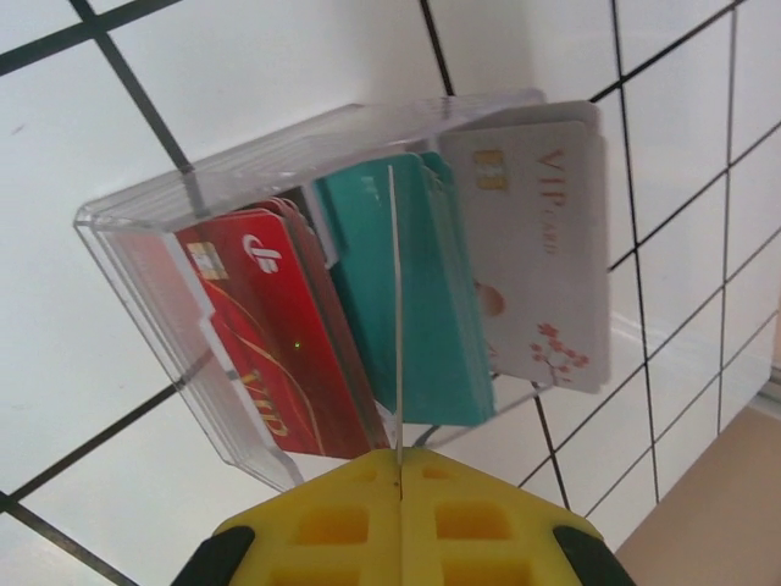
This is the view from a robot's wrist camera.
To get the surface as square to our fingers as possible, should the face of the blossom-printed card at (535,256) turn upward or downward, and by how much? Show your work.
Normal (right, down, forward): (-0.49, 0.54, -0.68)
Fingers: (0.00, -0.44, 0.90)
Result: turn it up by 12 degrees
